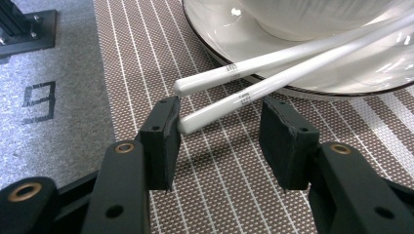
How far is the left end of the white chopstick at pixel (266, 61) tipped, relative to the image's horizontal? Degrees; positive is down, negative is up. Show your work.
Ends: left (174, 90); right (393, 23)
Result: 17

